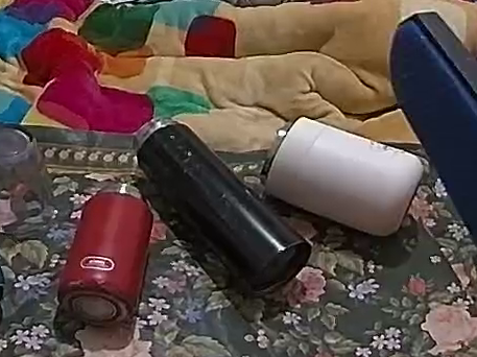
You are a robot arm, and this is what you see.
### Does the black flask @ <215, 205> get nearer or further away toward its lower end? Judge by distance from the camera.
Nearer.

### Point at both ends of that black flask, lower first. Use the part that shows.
<288, 281> and <145, 125>

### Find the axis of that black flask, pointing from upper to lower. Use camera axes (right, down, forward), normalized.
[0.57, 0.60, -0.56]

